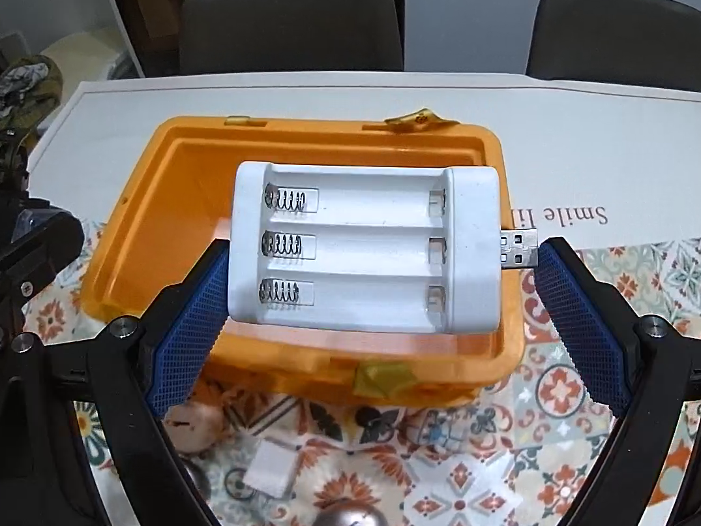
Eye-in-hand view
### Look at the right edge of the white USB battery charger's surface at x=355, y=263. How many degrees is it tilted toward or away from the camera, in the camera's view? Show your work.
Normal (right, down, forward): x=-0.08, y=-0.05, z=-1.00
Result: toward by 4 degrees

